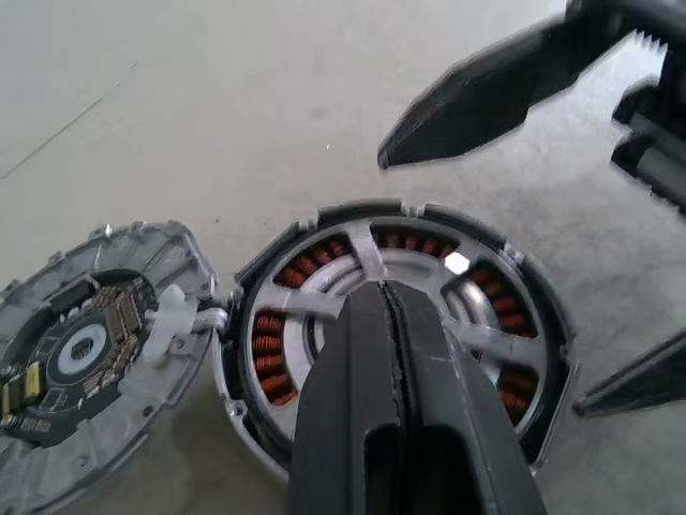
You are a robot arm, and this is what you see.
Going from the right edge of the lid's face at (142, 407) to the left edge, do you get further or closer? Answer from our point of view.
further

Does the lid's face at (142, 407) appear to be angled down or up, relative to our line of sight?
up

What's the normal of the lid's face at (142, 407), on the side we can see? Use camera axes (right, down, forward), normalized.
[-0.35, -0.62, -0.70]

